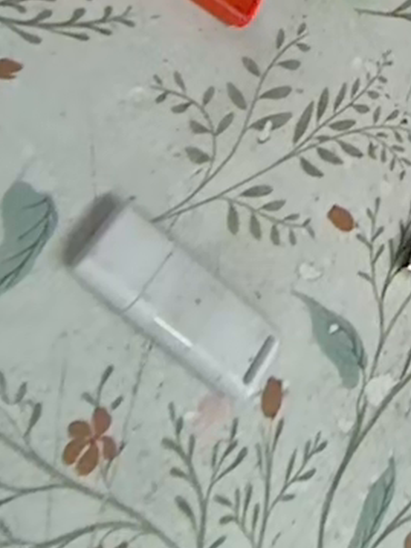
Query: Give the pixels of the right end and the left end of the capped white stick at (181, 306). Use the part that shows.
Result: (270, 378) and (89, 231)
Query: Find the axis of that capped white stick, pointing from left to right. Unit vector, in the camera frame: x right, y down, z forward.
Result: (0.73, 0.63, 0.27)
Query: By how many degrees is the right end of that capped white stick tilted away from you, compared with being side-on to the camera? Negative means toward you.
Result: 16
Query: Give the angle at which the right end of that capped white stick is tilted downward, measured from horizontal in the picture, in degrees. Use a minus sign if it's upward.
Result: 39
